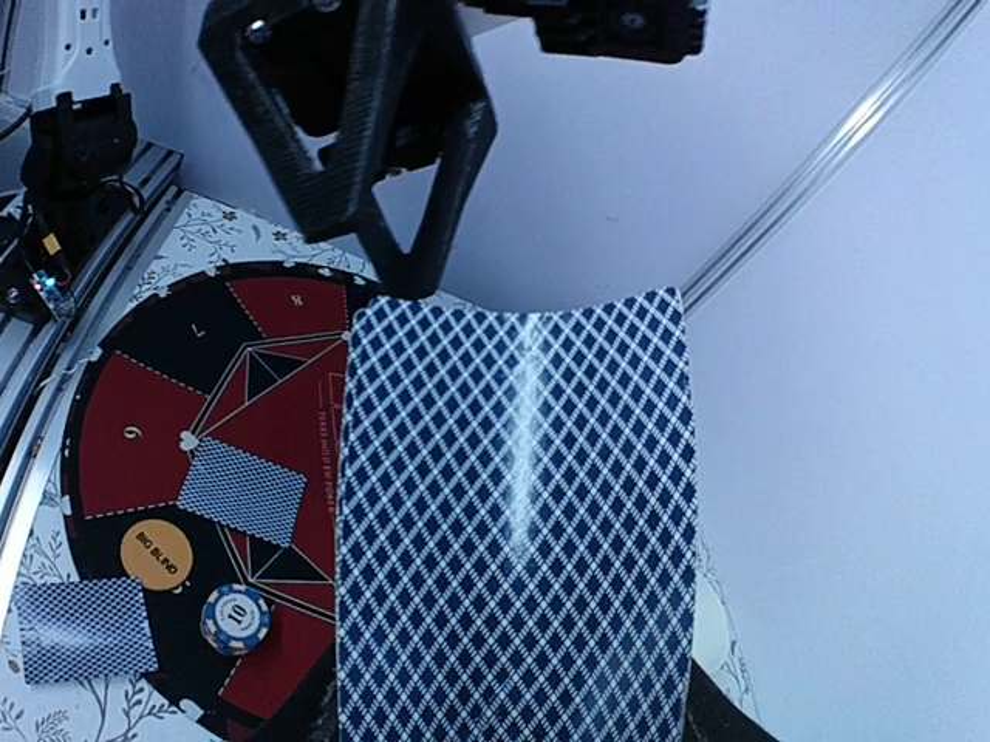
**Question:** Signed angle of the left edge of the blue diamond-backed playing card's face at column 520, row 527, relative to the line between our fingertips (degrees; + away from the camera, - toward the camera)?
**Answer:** 1

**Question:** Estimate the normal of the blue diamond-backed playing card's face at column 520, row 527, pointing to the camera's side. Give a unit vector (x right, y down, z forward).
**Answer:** [-0.04, -0.40, -0.91]

